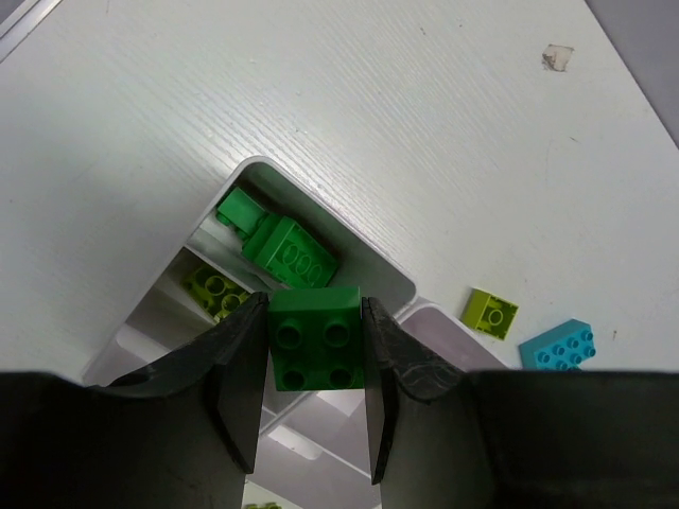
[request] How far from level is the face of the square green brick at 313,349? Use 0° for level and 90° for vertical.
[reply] 22°
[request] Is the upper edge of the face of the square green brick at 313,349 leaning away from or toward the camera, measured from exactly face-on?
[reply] toward the camera
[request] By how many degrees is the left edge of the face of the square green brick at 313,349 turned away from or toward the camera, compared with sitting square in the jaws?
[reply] 2° away from the camera
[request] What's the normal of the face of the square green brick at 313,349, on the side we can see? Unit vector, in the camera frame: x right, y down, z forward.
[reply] x=-0.03, y=0.34, z=-0.94
